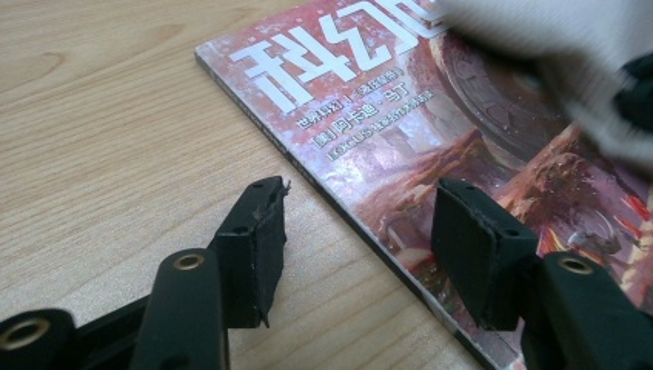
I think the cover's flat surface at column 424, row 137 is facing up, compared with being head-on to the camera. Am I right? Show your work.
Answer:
Normal (right, down, forward): [0.09, -0.50, -0.86]
Result: yes
